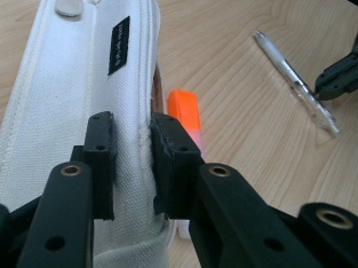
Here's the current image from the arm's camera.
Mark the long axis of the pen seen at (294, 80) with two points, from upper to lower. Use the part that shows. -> (256, 32) and (336, 134)
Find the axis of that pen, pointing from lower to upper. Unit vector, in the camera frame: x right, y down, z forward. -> (-0.44, -0.86, 0.27)
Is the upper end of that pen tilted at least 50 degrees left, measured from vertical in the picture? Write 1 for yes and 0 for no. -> 0
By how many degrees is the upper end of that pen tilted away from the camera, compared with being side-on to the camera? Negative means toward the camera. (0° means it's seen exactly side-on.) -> 14
